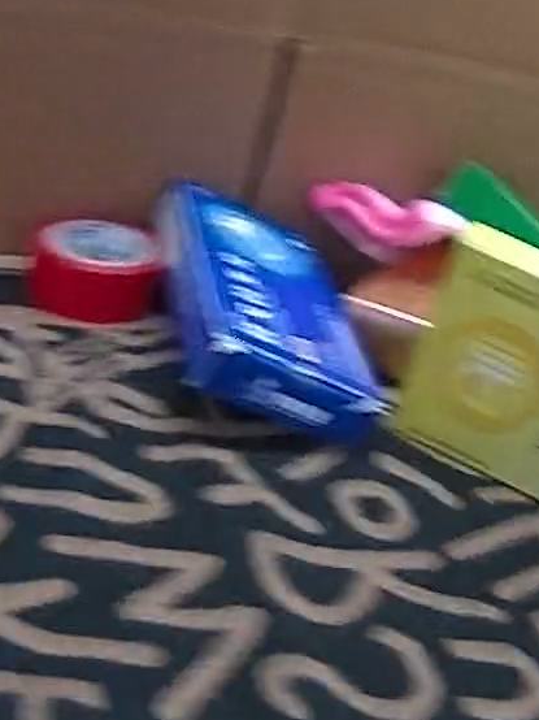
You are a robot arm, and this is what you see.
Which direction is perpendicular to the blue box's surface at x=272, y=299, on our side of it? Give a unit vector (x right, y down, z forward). x=0.49, y=-0.76, z=-0.43
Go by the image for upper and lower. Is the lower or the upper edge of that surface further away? the upper edge
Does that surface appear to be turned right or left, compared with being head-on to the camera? right
